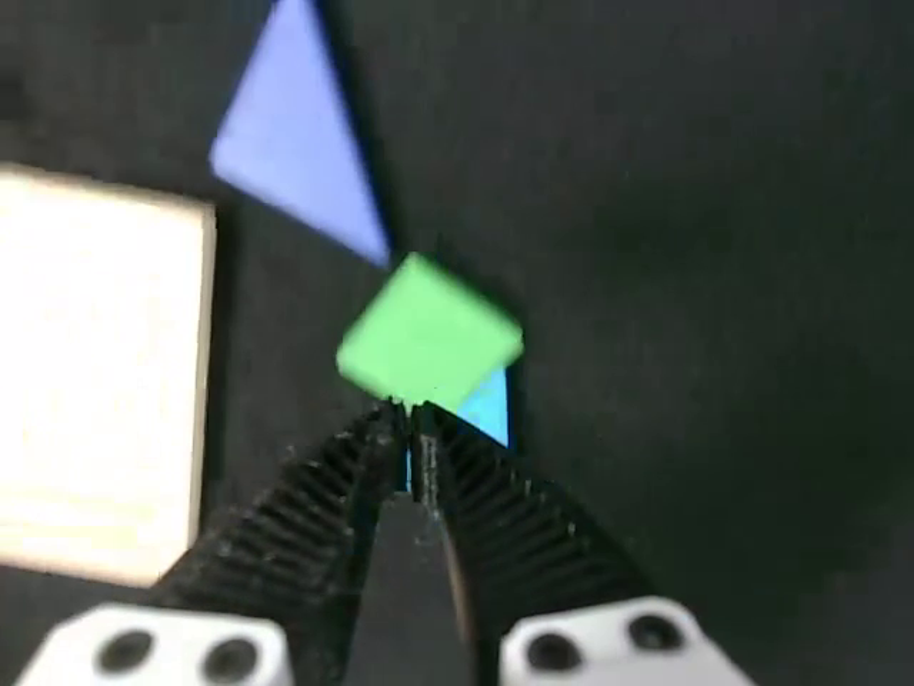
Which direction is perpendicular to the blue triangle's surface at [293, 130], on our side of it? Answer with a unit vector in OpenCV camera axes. [-0.01, 0.41, -0.91]
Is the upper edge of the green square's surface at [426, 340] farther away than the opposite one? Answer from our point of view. no
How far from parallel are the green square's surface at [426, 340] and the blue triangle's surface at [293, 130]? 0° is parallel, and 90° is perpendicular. 1 degree
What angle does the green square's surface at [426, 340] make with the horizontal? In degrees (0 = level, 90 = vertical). 2 degrees
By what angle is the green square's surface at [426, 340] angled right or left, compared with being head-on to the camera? 4 degrees left
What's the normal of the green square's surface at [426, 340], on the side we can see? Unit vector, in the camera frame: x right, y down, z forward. [-0.03, 0.41, -0.91]
